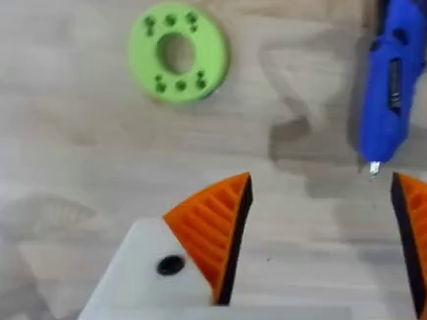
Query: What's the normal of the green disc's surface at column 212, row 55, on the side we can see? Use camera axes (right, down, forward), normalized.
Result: [-0.26, 0.21, -0.94]
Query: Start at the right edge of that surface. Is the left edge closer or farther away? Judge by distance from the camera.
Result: farther away
